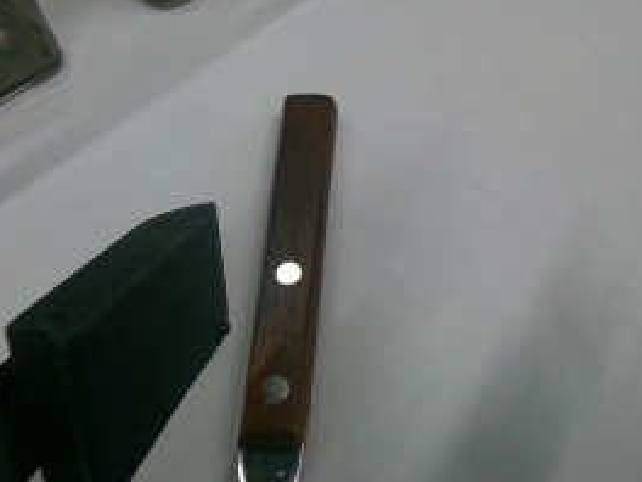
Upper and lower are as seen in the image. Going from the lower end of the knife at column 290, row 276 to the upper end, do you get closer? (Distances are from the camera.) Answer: no
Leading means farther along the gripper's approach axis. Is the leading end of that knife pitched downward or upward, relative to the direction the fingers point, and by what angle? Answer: up by 37 deg
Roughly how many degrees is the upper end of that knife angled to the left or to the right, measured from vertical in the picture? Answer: right by 6 deg
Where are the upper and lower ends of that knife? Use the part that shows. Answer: column 310, row 94 and column 270, row 480
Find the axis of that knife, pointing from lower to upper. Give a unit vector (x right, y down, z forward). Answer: (0.05, -0.87, 0.50)
